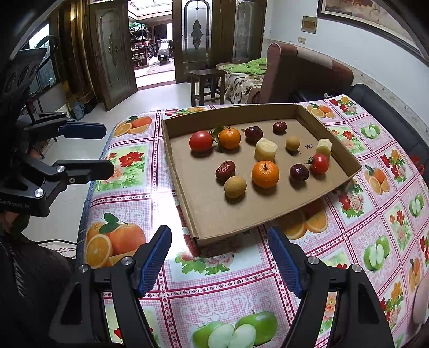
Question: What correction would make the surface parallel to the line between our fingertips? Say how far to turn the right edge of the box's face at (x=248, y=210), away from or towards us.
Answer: turn it 2 deg towards us

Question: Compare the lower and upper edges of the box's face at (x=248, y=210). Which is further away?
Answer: upper

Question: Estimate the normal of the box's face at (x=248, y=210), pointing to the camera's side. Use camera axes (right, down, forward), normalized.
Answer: (0.02, -0.63, -0.77)

